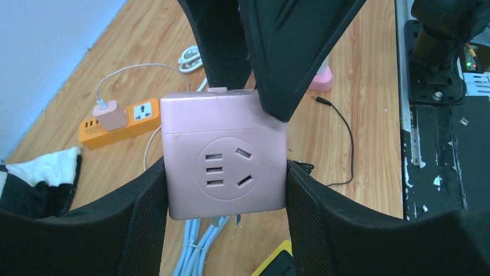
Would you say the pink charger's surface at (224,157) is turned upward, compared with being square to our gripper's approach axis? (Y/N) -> Y
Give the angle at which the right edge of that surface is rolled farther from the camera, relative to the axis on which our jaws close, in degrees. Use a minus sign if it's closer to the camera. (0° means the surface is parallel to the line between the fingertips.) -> 6
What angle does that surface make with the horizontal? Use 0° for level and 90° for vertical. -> 45°
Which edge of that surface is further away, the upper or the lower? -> Lower
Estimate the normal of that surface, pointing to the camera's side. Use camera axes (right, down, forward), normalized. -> [0.14, 0.18, -0.97]
